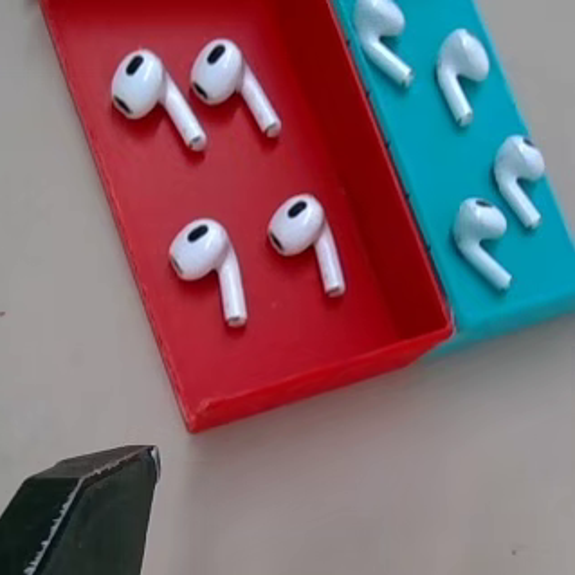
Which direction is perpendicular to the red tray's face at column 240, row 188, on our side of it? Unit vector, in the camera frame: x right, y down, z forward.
x=0.20, y=-0.38, z=-0.90
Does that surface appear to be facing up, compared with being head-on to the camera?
Yep
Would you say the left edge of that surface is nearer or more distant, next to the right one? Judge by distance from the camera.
Nearer
